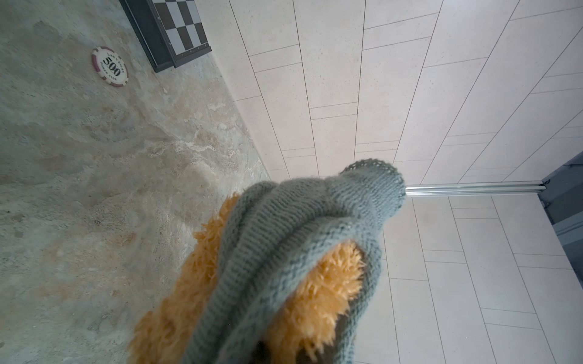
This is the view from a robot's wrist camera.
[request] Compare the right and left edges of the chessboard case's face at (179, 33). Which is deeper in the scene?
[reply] The right edge.
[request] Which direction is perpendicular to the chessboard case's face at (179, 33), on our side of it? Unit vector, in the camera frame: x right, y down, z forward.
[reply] (0.97, -0.05, -0.22)
